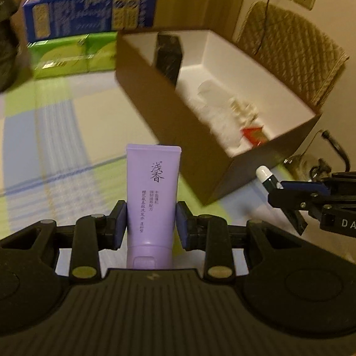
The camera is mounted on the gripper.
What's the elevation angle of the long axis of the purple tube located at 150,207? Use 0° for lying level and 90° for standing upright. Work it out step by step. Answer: Ends: upper 151,144; lower 149,269
Axis, lower to upper (right, down, forward): x=0.03, y=-0.98, z=-0.18
Up: x=0.20, y=-0.55, z=-0.81
Result: 44°
